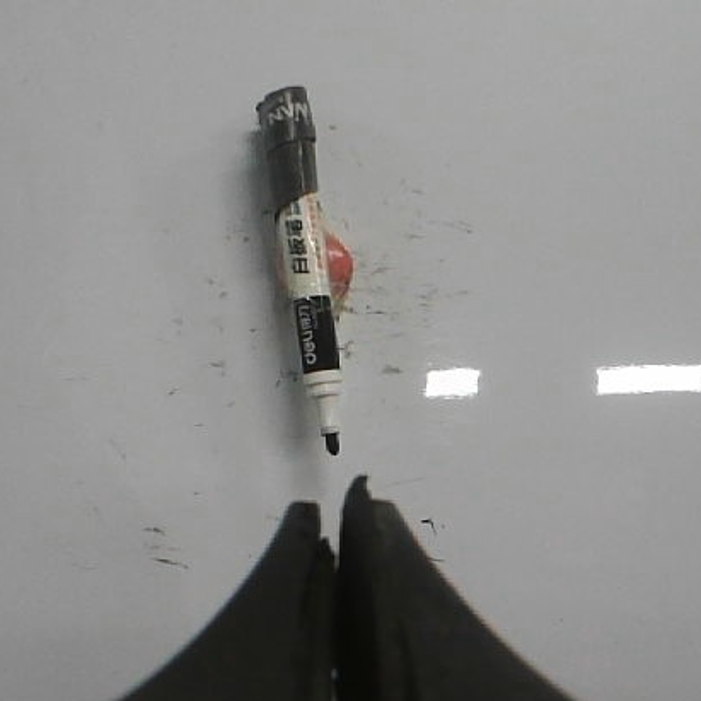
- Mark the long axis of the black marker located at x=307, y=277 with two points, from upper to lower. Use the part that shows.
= x=280, y=88 and x=333, y=454
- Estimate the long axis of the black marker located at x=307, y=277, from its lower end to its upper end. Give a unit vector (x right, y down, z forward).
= (-0.15, -0.98, 0.11)
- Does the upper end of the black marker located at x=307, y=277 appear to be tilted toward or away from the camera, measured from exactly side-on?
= Away from the camera
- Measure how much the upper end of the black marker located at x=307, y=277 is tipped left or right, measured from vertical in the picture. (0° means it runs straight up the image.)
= 8° left
